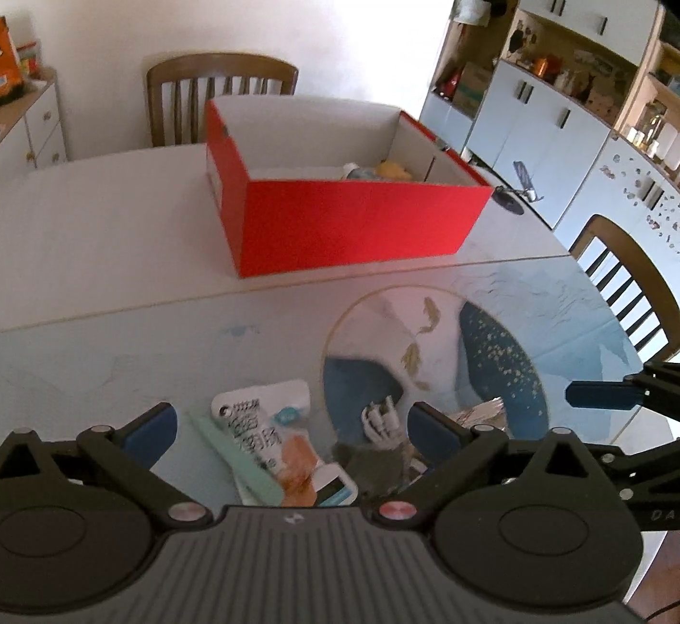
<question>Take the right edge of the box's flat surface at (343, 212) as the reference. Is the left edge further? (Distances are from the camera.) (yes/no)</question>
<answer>No</answer>
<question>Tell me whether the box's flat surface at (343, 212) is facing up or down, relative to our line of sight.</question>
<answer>Down</answer>
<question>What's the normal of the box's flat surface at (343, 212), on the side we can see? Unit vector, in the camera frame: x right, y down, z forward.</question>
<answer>(0.36, 0.80, -0.47)</answer>
